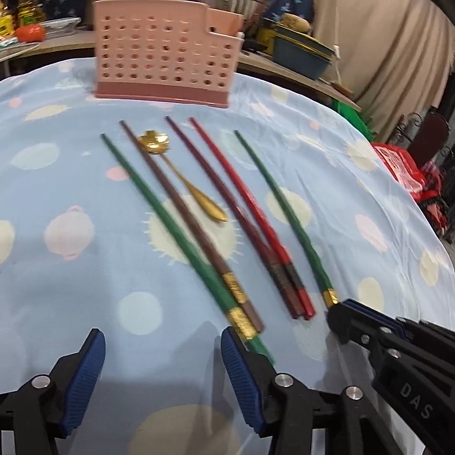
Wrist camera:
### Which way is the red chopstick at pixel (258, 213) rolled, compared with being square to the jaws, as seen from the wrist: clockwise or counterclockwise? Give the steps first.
Ends: upper (189, 118); lower (312, 317)
Axis, lower to upper (right, down, forward): (-0.39, -0.76, 0.52)
Fingers: (-0.26, -0.12, 0.96)
Result: Counterclockwise.

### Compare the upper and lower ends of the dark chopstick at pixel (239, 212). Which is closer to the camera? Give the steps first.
Ends: upper (166, 117); lower (300, 316)
Axis, lower to upper (right, down, forward): (-0.46, -0.75, 0.47)
Result: The lower end.

